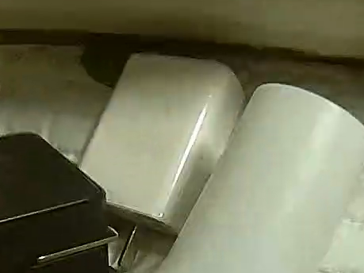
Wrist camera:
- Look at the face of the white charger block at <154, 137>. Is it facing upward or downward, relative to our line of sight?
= Up.
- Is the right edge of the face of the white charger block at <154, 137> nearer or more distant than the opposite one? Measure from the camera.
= Nearer.
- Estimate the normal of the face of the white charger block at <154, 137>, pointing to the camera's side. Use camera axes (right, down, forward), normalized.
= x=-0.27, y=-0.48, z=-0.84
